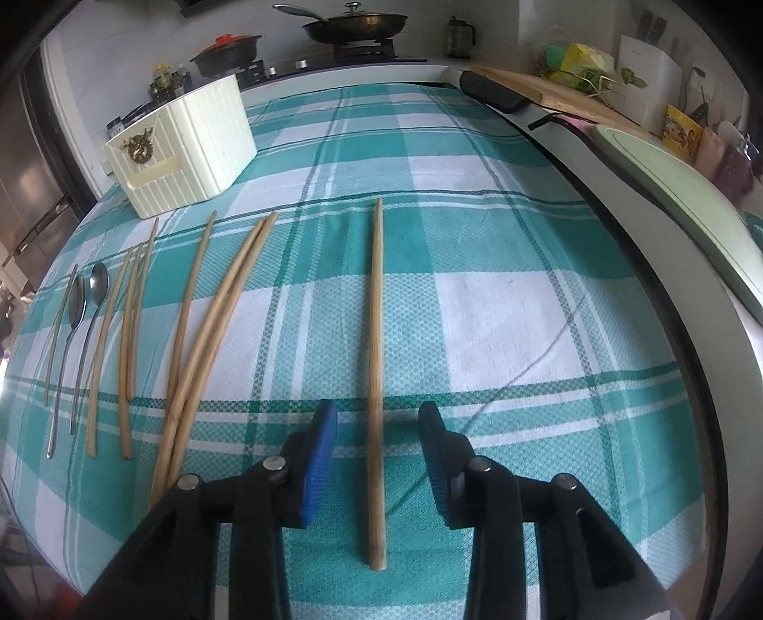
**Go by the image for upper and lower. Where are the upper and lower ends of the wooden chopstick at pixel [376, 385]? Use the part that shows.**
[377, 198] and [374, 570]

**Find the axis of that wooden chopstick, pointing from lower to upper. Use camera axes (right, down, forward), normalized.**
(0.00, -0.81, 0.59)

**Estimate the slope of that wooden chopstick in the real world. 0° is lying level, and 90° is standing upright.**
0 deg

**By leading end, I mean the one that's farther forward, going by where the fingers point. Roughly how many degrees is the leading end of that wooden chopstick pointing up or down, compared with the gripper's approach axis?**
up by 43 deg

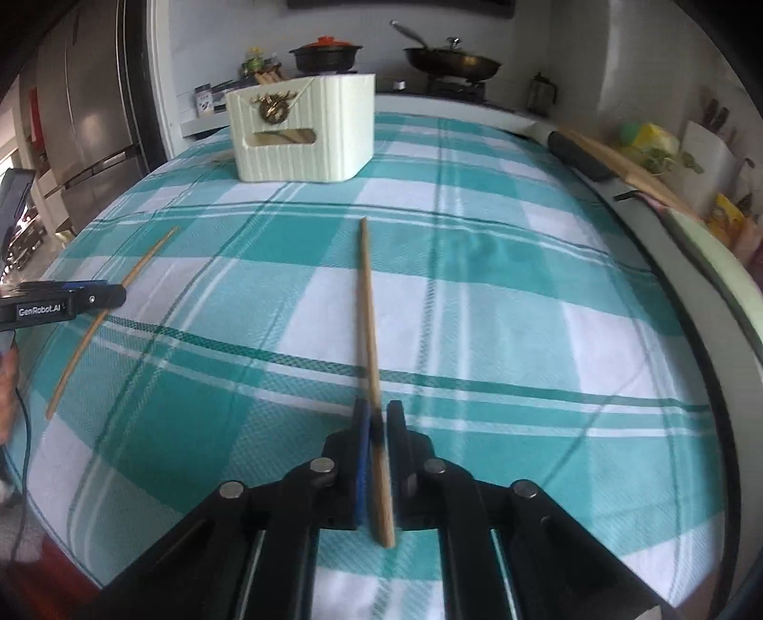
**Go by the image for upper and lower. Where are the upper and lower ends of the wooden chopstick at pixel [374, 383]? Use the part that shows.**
[362, 217] and [387, 547]

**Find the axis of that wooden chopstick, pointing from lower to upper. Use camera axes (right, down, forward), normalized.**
(-0.08, -0.71, 0.70)

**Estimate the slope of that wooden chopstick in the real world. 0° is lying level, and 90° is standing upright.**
2 deg

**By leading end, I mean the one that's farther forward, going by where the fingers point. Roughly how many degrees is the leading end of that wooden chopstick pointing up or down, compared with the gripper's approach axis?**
up by 35 deg

